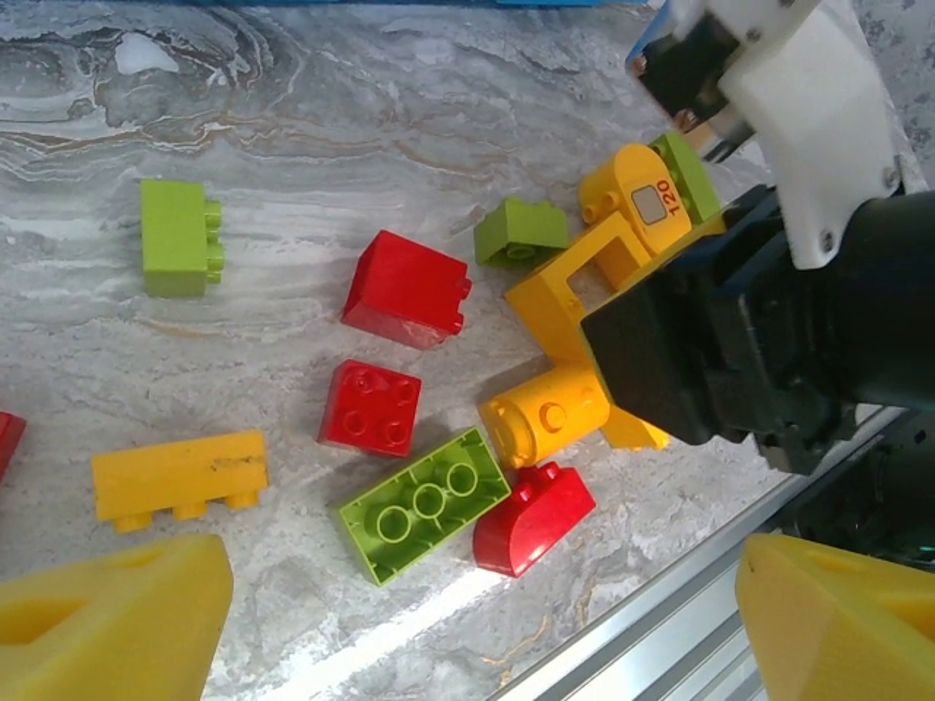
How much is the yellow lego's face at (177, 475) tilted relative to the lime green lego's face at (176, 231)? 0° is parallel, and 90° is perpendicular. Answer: 0°.
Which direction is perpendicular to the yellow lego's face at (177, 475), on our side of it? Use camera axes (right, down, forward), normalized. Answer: [0.43, -0.18, -0.88]
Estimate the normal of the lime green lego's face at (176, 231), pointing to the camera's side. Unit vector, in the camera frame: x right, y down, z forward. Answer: [0.42, -0.19, -0.89]
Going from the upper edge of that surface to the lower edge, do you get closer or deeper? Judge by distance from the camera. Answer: Closer.
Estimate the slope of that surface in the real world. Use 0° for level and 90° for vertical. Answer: 1°.
